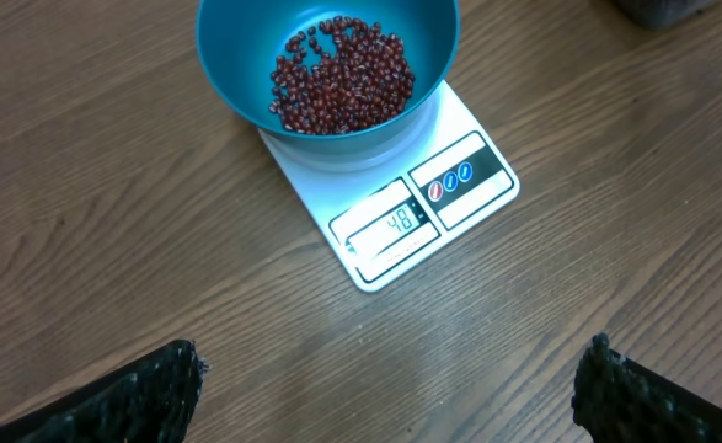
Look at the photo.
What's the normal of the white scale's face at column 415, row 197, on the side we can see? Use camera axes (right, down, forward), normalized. [-0.02, -0.17, -0.99]
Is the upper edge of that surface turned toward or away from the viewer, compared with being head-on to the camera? Away from the viewer
